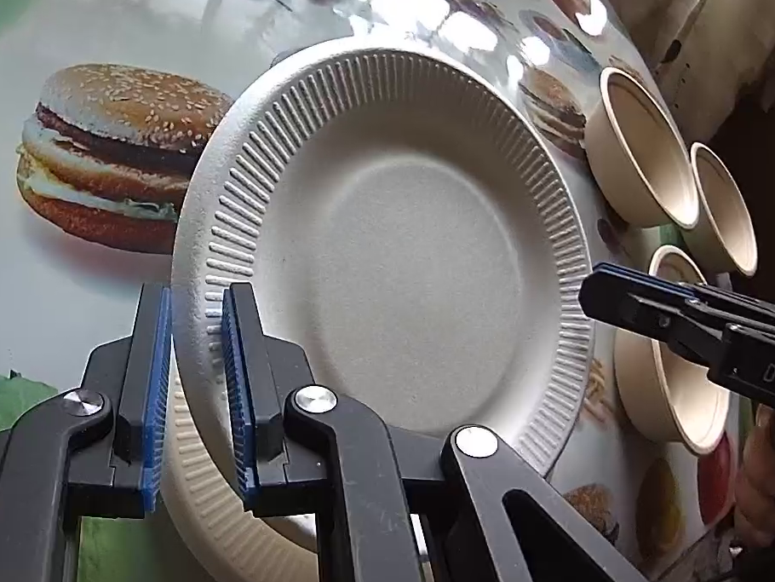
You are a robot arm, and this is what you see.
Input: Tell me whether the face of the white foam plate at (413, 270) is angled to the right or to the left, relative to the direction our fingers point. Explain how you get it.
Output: Normal (right, down, forward): x=0.60, y=-0.15, z=-0.78
Fingers: x=-0.35, y=-0.48, z=0.81
Result: right
